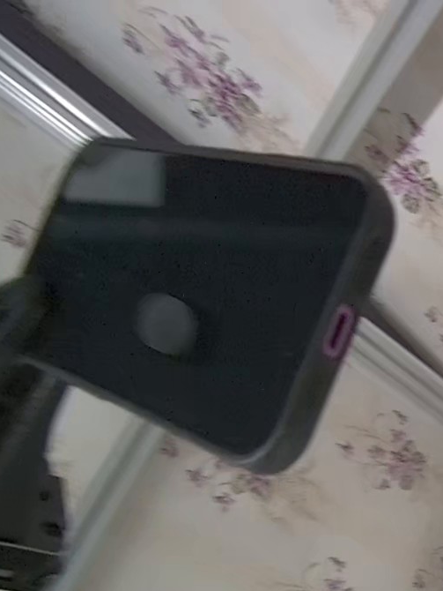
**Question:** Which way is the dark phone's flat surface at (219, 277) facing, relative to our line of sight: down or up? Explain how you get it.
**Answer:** Normal (right, down, forward): x=-0.75, y=-0.42, z=-0.51
Result: Up

